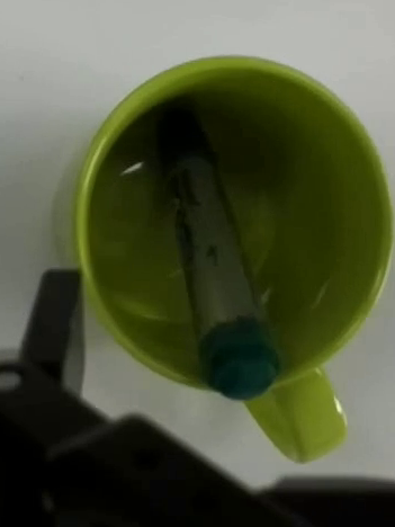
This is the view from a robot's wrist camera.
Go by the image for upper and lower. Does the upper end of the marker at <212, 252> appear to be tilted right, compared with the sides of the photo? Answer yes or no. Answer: No
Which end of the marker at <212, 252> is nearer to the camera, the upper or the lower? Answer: Lower
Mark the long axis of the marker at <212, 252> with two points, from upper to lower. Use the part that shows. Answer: <174, 108> and <251, 400>
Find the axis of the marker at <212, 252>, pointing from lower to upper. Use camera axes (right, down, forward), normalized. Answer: [-0.15, -0.65, 0.74]
